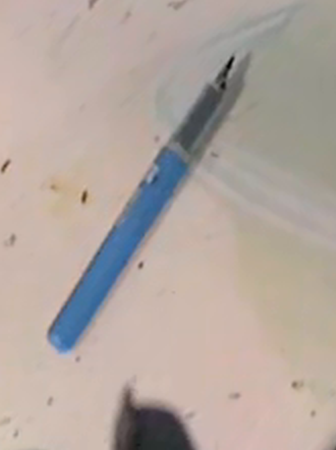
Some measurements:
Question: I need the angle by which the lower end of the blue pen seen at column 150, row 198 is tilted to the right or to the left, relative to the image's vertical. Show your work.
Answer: Ends: lower column 54, row 348; upper column 242, row 56
Result: To the left by 33°.

